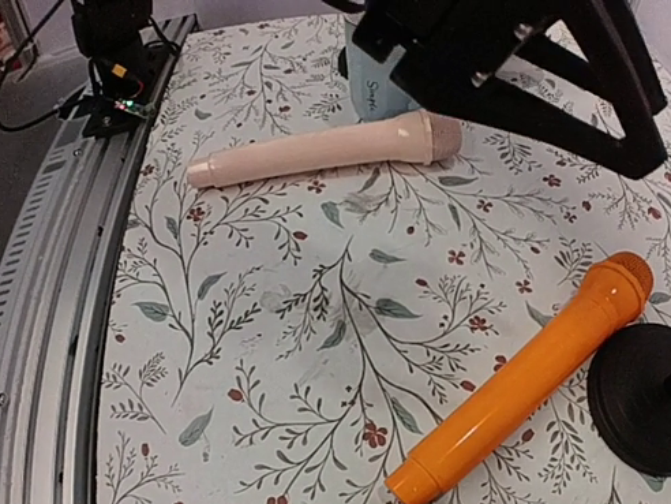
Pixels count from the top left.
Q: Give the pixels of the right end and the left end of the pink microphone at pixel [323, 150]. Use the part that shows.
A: [461, 132] and [187, 178]
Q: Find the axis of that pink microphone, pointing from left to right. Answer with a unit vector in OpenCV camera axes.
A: [0.99, -0.16, -0.05]
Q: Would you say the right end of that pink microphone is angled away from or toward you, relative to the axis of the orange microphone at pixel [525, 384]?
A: Toward.
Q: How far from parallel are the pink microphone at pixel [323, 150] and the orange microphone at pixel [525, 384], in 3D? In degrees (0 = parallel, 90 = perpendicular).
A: 31°.
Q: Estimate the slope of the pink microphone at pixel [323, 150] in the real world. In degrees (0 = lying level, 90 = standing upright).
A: 5°.
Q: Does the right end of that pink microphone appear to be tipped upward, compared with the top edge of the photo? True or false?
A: True.
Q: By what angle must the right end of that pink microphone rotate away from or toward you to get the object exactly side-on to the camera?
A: Turn it away from me by 2°.
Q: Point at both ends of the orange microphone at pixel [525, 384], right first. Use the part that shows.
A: [643, 260] and [399, 499]
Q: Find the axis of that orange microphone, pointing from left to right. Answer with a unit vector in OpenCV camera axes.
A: [0.80, -0.54, 0.28]
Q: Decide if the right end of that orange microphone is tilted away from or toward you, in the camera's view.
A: Away.
